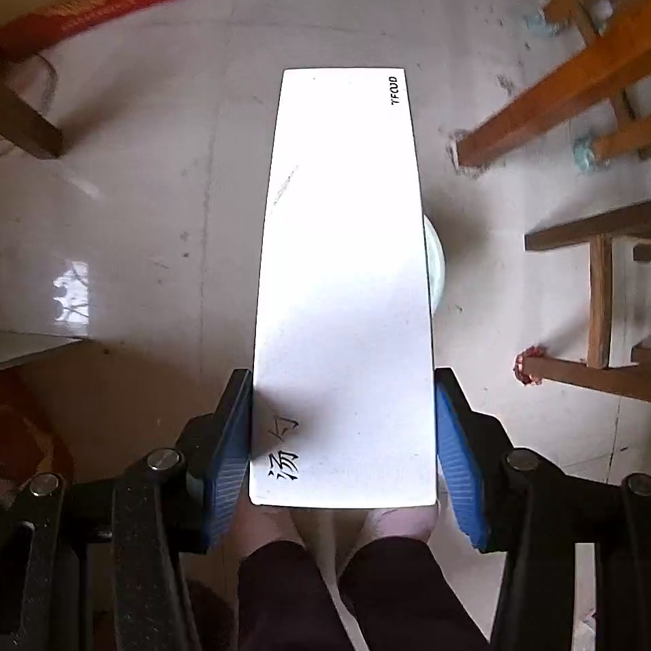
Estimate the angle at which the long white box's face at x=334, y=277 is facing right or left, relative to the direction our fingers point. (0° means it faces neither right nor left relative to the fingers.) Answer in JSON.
{"direction": "left", "degrees": 2}
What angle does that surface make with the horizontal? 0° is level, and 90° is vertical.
22 degrees
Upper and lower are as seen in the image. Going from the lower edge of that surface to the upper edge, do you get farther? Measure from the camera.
yes
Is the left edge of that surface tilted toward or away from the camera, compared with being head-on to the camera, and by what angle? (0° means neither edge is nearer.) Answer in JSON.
{"direction": "away", "degrees": 2}
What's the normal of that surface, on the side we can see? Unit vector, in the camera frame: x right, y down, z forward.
(-0.06, -0.26, -0.96)
